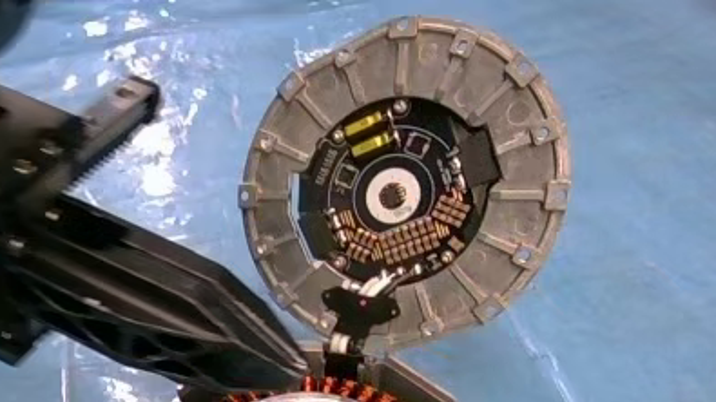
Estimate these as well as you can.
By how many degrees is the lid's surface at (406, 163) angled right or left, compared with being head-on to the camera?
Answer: 8° left
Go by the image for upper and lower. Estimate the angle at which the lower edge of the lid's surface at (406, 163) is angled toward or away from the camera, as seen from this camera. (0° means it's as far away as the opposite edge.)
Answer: 3° toward
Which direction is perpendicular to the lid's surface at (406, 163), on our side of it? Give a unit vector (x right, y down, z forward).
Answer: x=-0.19, y=0.00, z=-0.98
